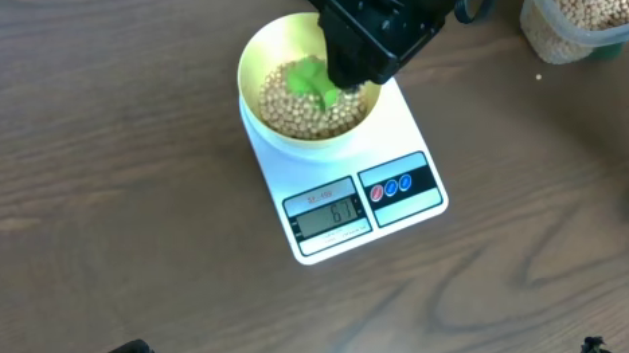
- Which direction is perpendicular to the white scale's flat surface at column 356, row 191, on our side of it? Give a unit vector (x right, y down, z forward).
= [0.02, -0.25, -0.97]
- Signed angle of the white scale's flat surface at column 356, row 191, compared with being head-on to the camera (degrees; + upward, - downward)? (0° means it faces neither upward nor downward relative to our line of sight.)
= 13
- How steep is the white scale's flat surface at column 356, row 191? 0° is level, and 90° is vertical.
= 6 degrees
